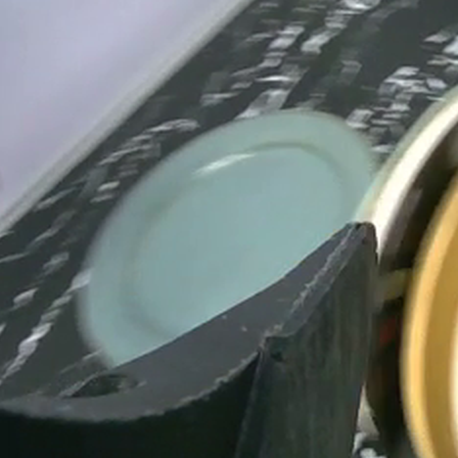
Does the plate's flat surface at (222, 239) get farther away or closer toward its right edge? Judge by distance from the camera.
Closer.

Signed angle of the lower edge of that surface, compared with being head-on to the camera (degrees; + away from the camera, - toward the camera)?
-34

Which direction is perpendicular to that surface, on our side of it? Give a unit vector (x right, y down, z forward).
x=-0.42, y=-0.52, z=-0.74

